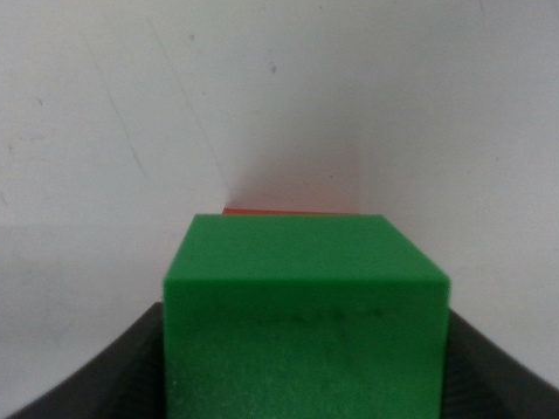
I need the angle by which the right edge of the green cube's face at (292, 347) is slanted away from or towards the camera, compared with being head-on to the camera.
5 deg away
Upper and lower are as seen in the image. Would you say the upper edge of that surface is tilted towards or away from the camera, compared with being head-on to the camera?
towards
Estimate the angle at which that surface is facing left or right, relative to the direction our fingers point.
2 deg right
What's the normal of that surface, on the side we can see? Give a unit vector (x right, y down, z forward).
(0.06, 0.14, -0.99)
